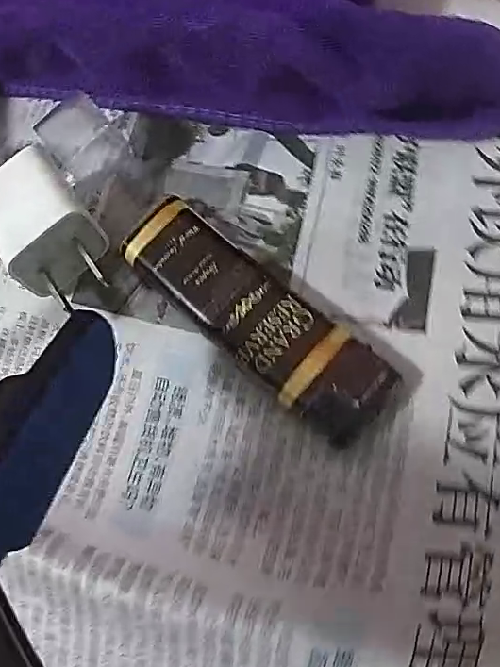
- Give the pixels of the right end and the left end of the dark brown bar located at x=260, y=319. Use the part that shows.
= x=380, y=417 and x=146, y=216
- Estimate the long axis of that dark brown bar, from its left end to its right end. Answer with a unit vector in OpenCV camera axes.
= x=0.71, y=0.63, z=-0.32
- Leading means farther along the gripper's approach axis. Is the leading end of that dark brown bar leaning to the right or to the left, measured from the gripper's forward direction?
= To the left.
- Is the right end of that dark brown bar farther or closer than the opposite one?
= Closer.
